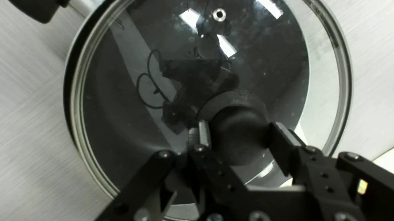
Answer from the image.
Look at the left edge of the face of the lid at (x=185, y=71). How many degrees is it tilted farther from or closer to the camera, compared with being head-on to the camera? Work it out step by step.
Normal (right, down, forward): x=0.17, y=0.28, z=-0.94
Result: closer by 7°
